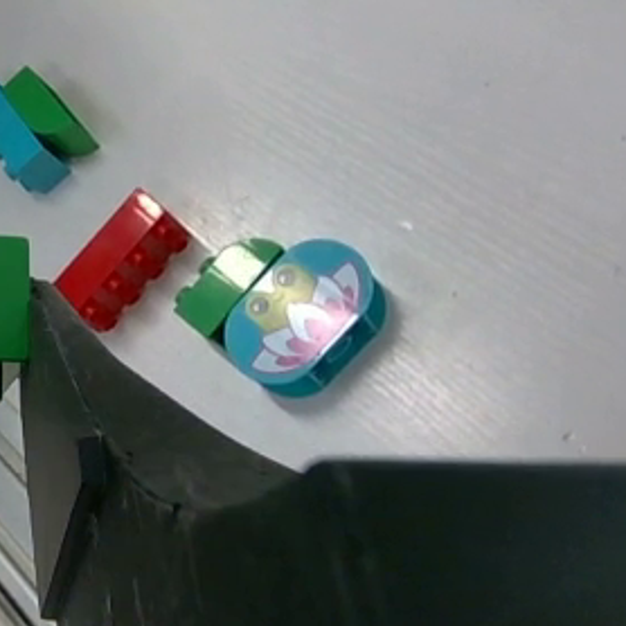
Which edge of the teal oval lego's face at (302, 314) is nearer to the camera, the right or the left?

Right

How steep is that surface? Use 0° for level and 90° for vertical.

1°

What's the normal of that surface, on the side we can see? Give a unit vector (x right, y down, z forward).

[-0.21, -0.24, -0.95]

